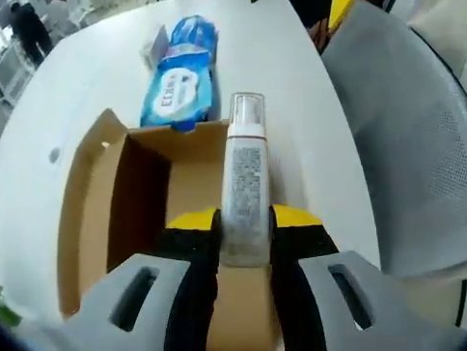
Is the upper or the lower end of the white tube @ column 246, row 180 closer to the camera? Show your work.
Ends: lower column 243, row 266; upper column 248, row 93
Axis, upper to lower (right, down, forward): x=-0.05, y=0.94, z=-0.34
Result: The lower end

